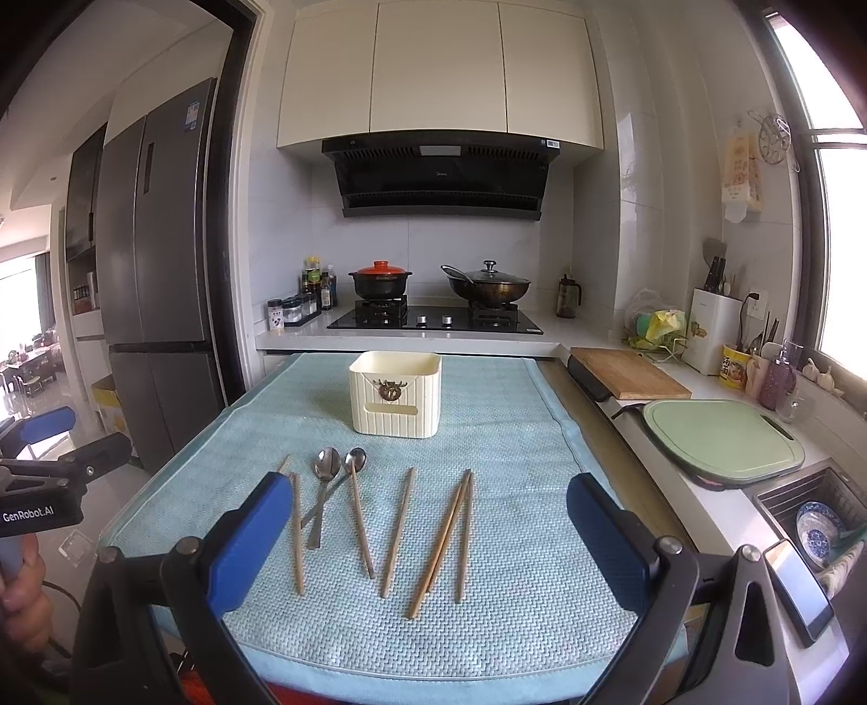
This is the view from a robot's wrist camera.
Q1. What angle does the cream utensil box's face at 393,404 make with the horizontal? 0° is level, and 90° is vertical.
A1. 89 degrees.

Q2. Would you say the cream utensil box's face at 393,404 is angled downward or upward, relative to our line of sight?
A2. Down.

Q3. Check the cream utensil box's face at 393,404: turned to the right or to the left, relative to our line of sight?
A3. Left.

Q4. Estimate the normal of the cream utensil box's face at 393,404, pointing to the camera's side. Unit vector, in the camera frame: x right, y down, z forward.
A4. (-0.10, 0.31, -0.94)

